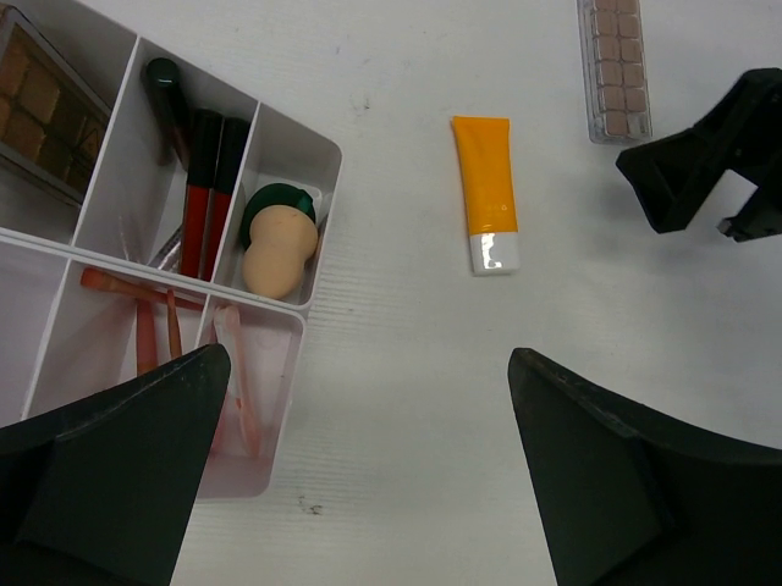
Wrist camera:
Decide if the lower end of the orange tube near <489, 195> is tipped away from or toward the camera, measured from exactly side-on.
Toward.

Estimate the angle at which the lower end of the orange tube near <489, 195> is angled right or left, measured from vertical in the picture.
6 degrees right.

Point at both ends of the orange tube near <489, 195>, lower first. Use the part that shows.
<498, 275> and <480, 110>

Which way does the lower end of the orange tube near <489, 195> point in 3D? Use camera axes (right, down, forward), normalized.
(0.07, 0.99, -0.15)

